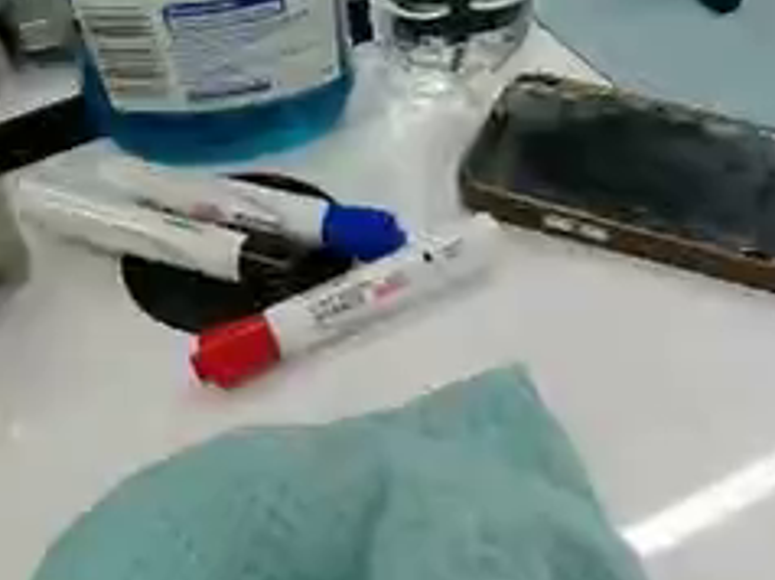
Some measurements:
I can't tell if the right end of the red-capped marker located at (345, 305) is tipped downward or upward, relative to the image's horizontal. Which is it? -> Up.
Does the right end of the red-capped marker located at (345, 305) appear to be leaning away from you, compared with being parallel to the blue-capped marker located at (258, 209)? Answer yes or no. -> Yes.
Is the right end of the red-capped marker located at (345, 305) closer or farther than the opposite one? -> Farther.
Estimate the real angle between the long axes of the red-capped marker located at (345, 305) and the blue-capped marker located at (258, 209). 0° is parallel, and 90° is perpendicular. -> 49°.
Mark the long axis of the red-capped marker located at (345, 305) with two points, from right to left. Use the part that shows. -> (498, 236) and (195, 373)
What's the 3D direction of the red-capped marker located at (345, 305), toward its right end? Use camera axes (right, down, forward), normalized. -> [0.87, -0.37, 0.33]
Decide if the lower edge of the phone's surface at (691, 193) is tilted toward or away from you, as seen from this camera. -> Toward.
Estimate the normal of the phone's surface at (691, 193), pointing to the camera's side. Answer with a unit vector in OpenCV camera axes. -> [-0.05, -0.75, -0.66]
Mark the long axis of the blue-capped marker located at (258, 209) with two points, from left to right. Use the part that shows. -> (95, 174) and (405, 242)
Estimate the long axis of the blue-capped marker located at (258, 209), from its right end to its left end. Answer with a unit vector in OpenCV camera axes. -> [-0.94, -0.19, 0.28]
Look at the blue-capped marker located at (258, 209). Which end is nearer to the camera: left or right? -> Right.
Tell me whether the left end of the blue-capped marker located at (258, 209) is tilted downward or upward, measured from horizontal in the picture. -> Up.
